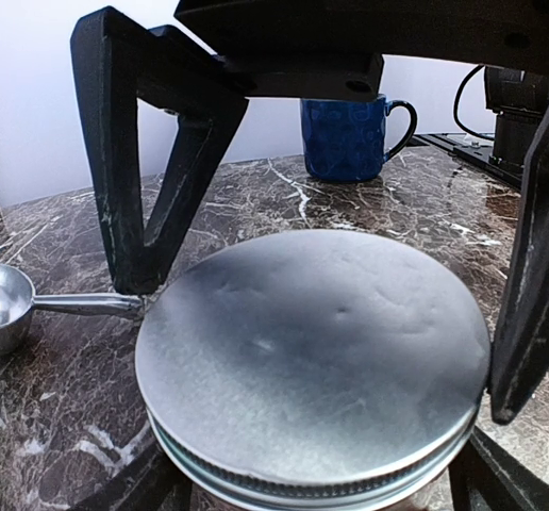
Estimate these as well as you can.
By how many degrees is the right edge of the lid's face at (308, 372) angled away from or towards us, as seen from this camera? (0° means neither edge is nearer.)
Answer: Towards us by 4 deg.
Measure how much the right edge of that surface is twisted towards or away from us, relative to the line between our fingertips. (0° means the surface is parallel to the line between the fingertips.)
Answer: Towards us by 1 deg.
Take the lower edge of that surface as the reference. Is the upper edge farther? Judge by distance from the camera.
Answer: Yes.
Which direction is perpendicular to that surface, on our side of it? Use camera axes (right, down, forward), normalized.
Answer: x=-0.10, y=-0.82, z=-0.56
